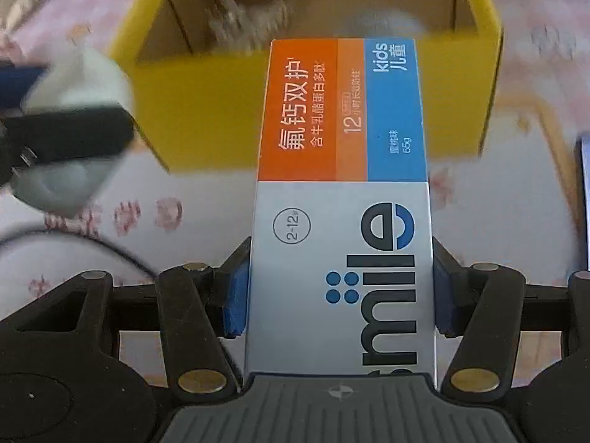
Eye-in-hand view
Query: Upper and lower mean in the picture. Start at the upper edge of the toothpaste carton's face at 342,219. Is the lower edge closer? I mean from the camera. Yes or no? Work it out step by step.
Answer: Normal (right, down, forward): x=-0.11, y=-0.30, z=-0.95
Result: Yes.
